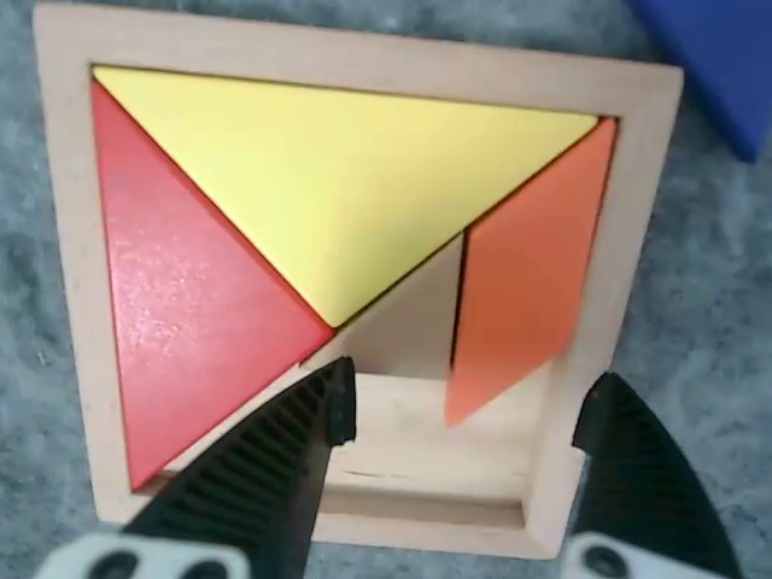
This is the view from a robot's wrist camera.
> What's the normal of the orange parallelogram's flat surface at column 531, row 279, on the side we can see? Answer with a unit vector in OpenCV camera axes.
[-0.02, 0.36, -0.93]
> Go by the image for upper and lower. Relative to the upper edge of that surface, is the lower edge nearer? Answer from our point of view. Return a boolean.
false
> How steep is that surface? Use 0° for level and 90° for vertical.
0 degrees
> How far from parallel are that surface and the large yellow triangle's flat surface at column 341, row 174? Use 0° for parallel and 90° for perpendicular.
0 degrees
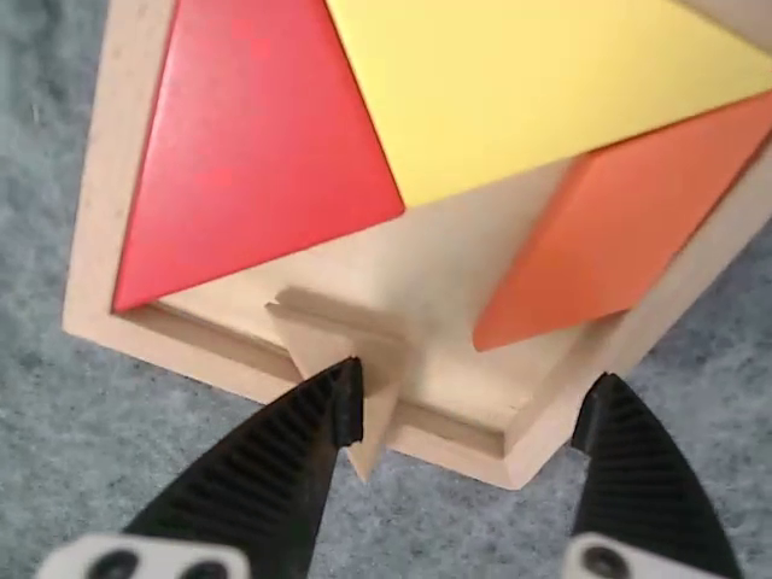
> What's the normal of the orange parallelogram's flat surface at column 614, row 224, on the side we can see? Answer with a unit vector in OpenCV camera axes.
[-0.04, 0.52, -0.85]
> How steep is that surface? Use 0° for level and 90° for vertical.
1 degree
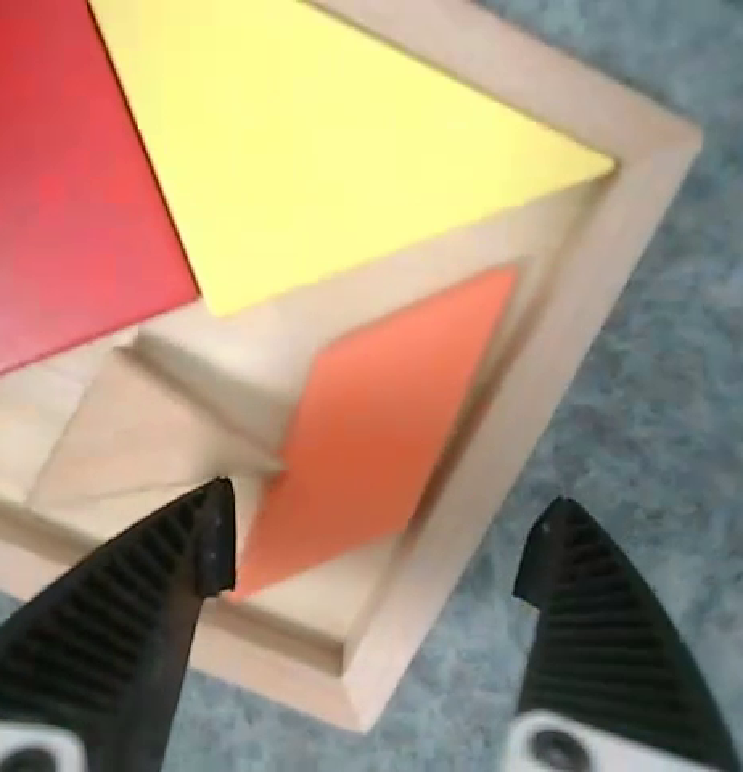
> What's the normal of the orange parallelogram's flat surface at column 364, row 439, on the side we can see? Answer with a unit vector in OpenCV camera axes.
[0.12, 0.25, -0.96]
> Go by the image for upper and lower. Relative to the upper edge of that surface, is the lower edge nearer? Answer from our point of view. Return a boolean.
false
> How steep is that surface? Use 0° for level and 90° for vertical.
2 degrees
